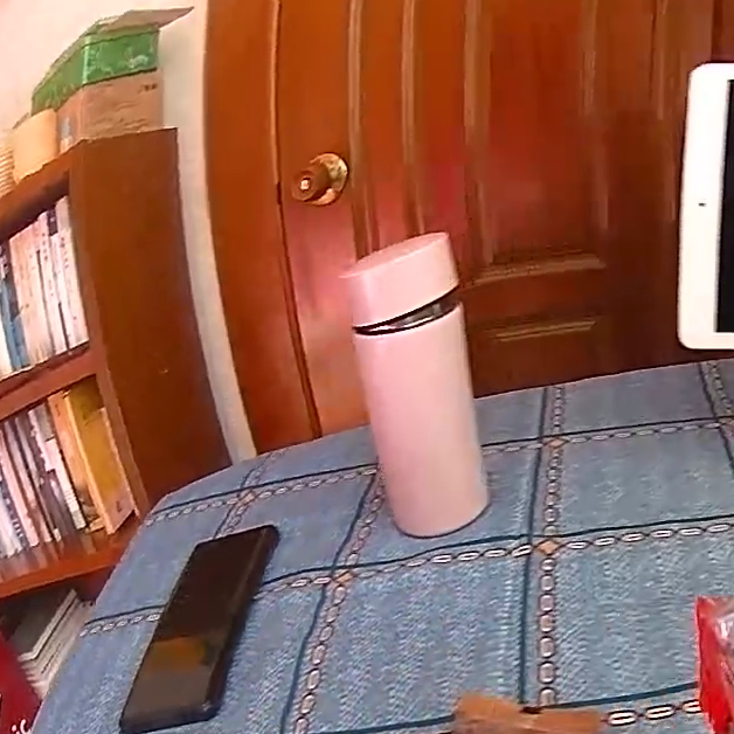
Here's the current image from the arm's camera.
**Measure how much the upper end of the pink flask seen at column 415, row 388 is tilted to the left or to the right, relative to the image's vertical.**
9 deg to the left.

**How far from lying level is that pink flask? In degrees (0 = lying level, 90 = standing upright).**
88 deg.

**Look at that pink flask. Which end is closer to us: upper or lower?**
The upper end.

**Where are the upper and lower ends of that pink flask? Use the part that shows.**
column 397, row 240 and column 445, row 534

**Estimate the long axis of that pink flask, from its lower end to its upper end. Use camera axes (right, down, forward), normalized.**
x=-0.22, y=-0.93, z=-0.31

